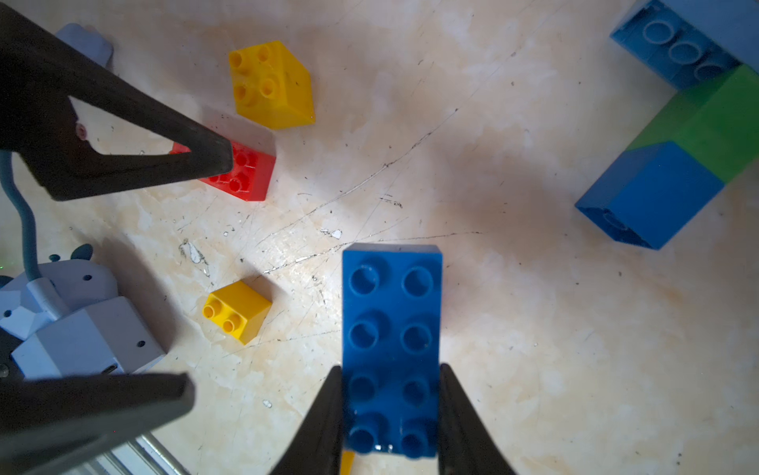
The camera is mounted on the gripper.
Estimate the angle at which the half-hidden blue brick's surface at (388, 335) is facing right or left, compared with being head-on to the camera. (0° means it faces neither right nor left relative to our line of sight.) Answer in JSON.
{"direction": "left", "degrees": 4}
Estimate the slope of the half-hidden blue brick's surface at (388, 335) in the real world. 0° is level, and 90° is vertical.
6°
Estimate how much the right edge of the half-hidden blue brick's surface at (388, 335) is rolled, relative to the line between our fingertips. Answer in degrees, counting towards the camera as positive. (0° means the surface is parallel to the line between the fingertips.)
5
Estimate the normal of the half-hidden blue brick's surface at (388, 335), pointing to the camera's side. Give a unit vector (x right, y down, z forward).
(-0.10, 0.05, -0.99)
